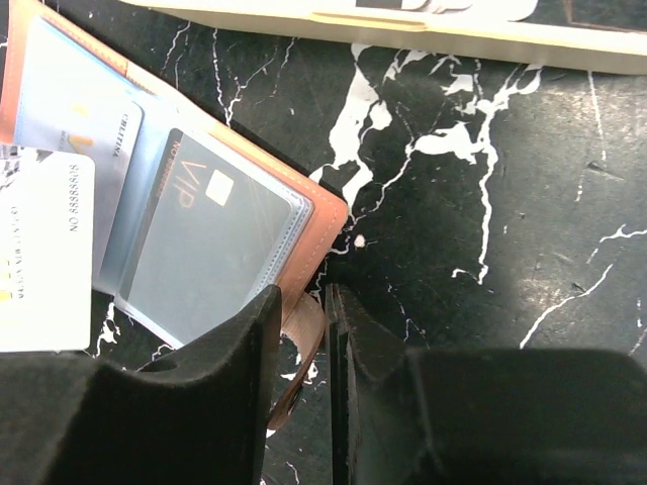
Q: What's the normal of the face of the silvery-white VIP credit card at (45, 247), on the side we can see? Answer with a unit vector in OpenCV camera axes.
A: [0.34, 0.50, -0.79]
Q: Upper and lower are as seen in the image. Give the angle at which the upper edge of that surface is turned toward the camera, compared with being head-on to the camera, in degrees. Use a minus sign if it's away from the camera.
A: 31
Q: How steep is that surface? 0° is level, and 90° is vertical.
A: 42°
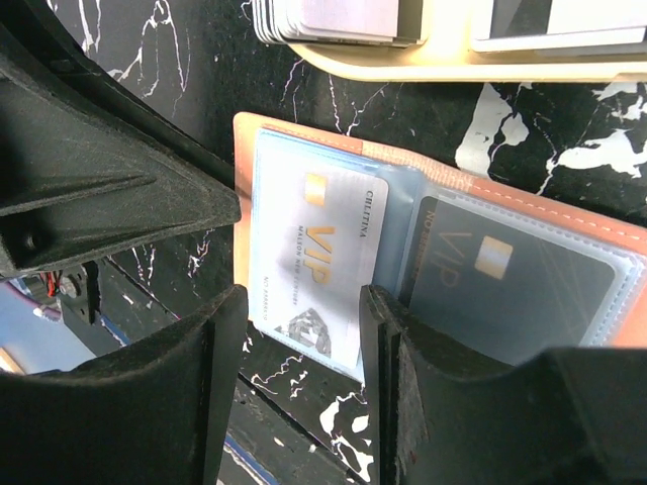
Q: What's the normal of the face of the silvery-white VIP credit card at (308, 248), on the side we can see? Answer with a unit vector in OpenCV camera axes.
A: [-0.58, 0.33, -0.75]
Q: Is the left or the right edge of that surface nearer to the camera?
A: right
